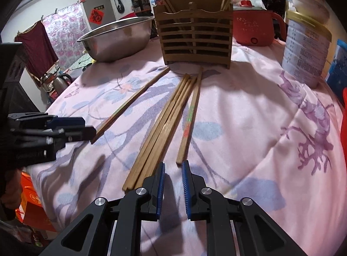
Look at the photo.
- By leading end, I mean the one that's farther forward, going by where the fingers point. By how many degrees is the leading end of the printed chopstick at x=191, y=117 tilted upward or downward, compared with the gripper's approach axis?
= up by 40°
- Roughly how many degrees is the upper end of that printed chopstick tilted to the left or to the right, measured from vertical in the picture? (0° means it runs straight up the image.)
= right by 13°
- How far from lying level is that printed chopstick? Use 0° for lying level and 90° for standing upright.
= 1°
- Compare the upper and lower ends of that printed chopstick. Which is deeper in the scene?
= upper
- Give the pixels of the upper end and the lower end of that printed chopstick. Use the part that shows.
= x=201, y=68 and x=179, y=167
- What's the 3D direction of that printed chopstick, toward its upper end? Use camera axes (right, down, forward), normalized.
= [0.25, -0.78, 0.58]
